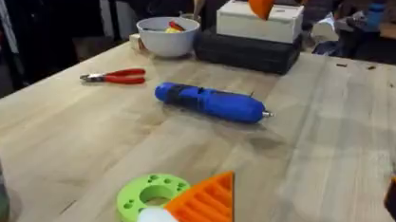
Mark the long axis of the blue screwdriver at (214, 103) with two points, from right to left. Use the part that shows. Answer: (271, 115) and (155, 89)
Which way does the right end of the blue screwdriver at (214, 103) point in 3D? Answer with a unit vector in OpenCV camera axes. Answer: [0.85, 0.19, -0.48]
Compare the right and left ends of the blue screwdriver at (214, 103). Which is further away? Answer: left
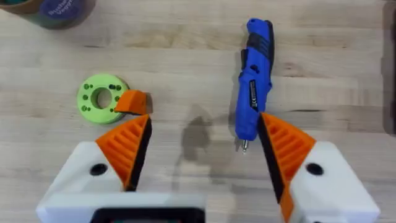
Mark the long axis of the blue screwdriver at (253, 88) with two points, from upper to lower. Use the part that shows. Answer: (264, 18) and (242, 152)
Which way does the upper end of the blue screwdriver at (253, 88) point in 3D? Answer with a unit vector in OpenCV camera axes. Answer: [0.19, -0.97, 0.12]
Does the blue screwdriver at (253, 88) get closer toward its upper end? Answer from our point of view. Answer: no
